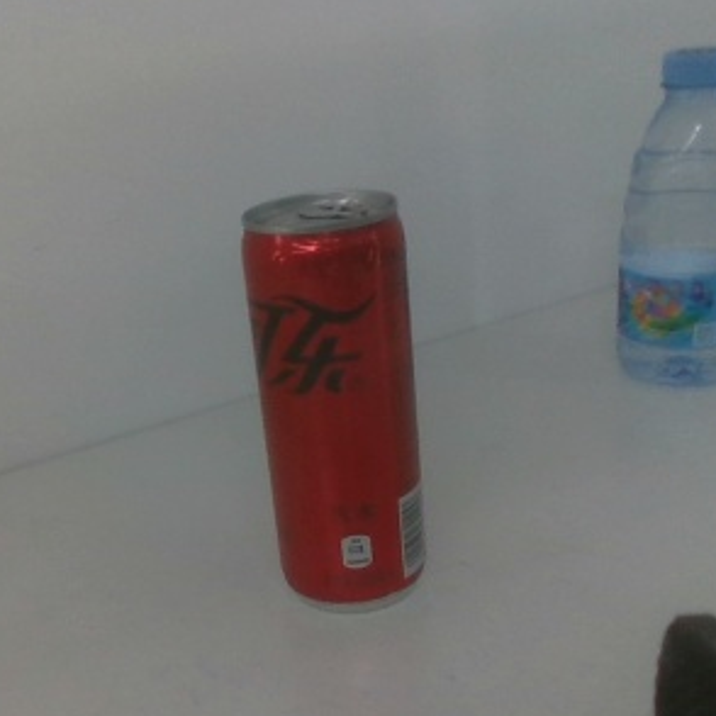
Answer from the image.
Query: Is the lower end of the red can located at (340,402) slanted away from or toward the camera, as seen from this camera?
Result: away
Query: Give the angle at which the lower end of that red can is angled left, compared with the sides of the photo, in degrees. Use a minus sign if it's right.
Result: -7
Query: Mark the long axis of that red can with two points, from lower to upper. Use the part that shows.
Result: (366,608) and (314,195)
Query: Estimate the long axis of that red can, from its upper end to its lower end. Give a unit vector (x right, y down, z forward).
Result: [0.11, 0.90, 0.43]
